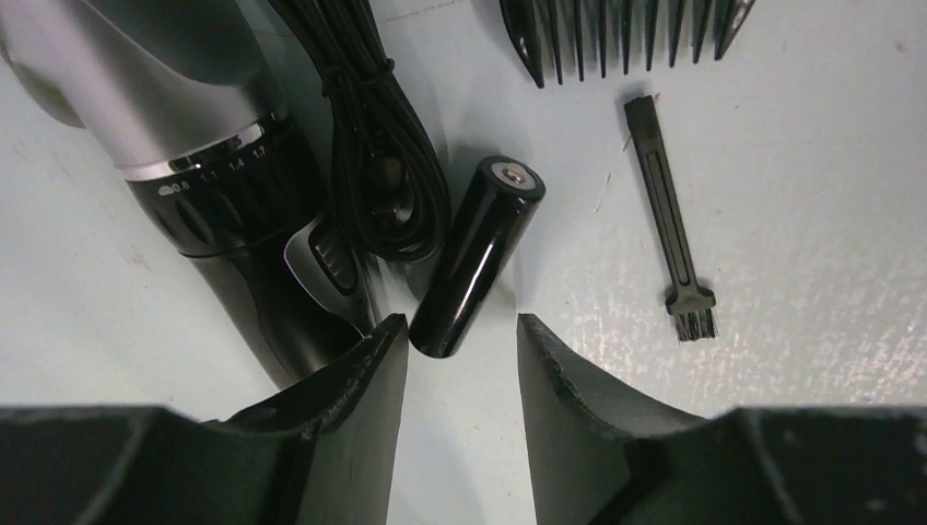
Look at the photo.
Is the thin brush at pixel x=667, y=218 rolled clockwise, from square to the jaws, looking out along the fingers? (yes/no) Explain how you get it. Ends: upper x=636, y=98; lower x=698, y=340
Axis, lower to upper (right, down, forward): x=-0.42, y=-0.76, z=-0.49
Fingers: x=0.00, y=-0.76, z=0.65
Result: No
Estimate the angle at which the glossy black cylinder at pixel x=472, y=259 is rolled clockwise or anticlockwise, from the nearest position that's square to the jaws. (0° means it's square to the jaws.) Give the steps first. Ends: upper x=520, y=162; lower x=425, y=355
Axis, lower to upper (right, down, forward): x=0.36, y=-0.75, z=-0.55
Fingers: x=0.00, y=-0.76, z=0.65
Result: Clockwise by 22°
